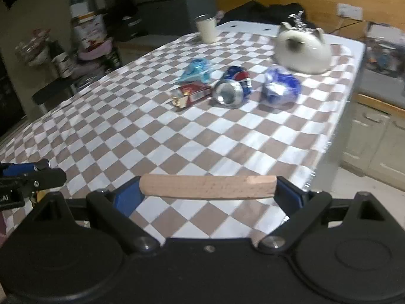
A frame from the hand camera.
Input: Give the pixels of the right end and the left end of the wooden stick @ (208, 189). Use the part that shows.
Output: (276, 187) and (139, 186)
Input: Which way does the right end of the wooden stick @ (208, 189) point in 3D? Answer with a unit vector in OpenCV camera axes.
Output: [1.00, 0.01, -0.05]
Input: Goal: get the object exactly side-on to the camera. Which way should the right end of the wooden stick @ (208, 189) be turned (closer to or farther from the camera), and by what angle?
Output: turn it 2 deg farther from the camera
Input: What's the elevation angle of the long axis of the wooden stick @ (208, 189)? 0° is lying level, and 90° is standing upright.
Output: 7 deg
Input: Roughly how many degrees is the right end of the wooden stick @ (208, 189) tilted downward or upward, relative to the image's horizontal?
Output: 1 deg downward
